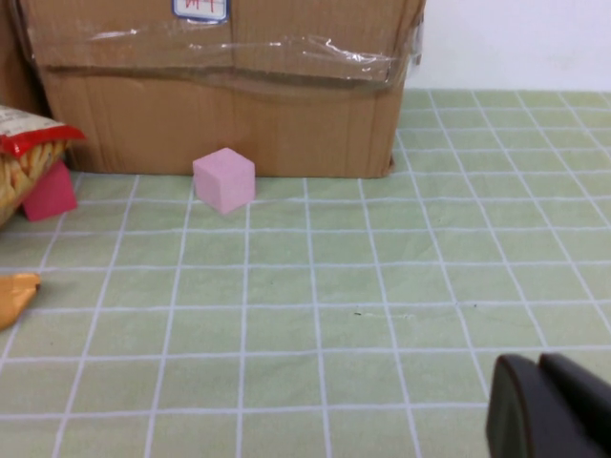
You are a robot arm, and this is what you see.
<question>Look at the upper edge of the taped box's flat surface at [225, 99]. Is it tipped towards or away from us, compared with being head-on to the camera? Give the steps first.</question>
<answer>Normal (right, down, forward): x=0.02, y=0.72, z=-0.69
Result: towards</answer>
